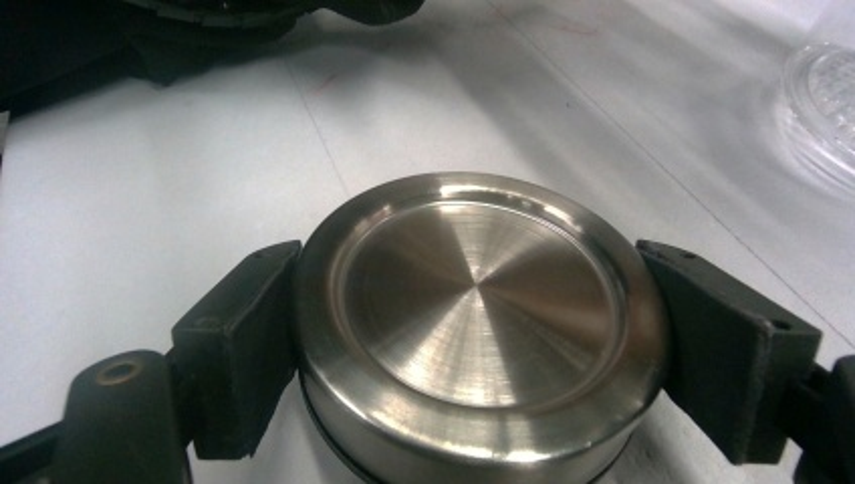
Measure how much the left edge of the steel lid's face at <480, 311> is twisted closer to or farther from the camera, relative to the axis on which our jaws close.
1 degree farther from the camera
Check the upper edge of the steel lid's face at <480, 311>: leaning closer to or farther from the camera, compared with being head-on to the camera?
farther from the camera
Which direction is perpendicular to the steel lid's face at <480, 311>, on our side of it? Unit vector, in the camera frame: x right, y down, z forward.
x=0.00, y=-0.61, z=-0.79
